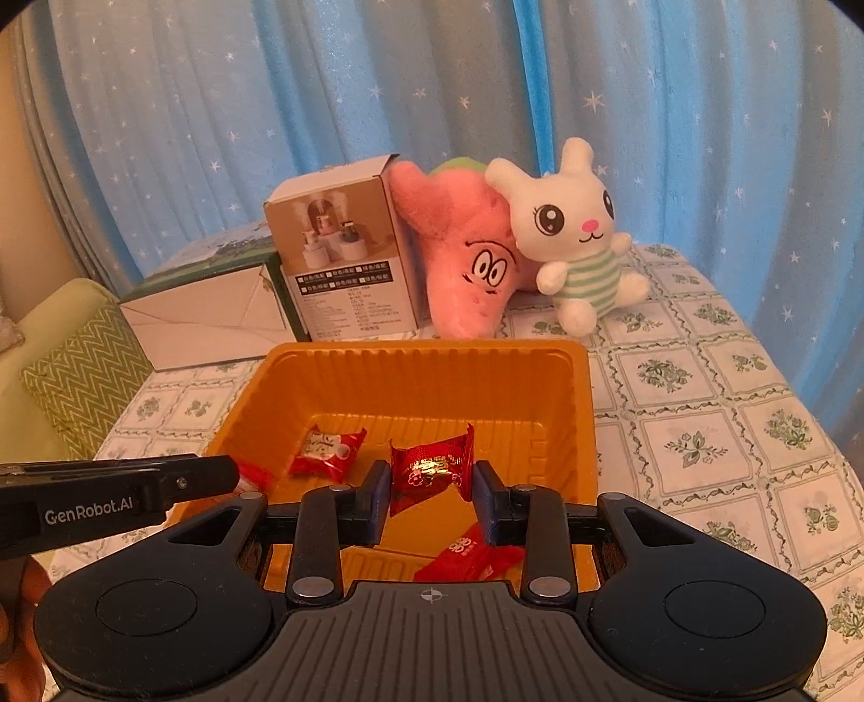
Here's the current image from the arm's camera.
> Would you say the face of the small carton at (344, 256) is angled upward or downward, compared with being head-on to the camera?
downward
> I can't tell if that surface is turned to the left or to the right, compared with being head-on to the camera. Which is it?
to the left
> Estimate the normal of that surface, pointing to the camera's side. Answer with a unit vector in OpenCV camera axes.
[-0.08, 0.60, -0.80]
